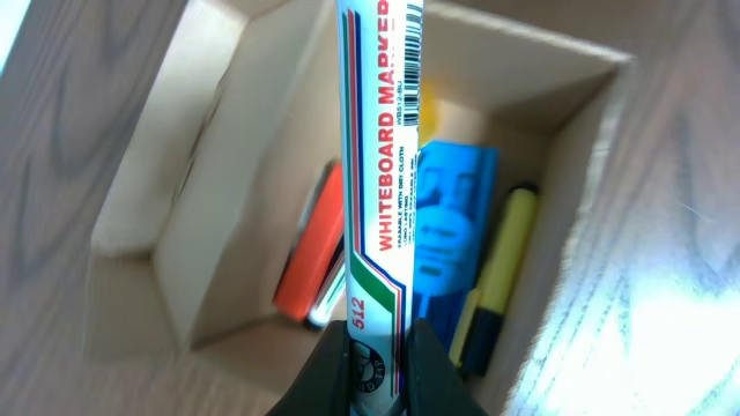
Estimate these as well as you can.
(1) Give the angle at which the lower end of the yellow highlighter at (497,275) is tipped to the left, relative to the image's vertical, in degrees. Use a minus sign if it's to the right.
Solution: 20
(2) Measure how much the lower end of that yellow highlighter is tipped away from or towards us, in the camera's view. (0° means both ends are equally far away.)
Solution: 15° towards us
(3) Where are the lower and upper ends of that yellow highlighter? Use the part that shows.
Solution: (463,369) and (531,183)
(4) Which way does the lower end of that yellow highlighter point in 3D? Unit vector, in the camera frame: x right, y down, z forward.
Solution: (-0.42, 0.87, -0.26)
